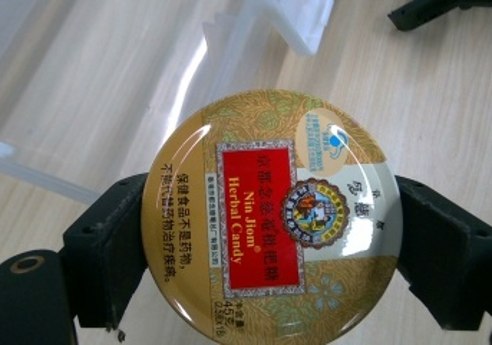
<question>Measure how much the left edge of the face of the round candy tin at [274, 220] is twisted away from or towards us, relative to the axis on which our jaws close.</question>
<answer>1° away</answer>
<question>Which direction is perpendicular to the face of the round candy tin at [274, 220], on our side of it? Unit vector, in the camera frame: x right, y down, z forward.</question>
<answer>[0.01, -0.06, -1.00]</answer>
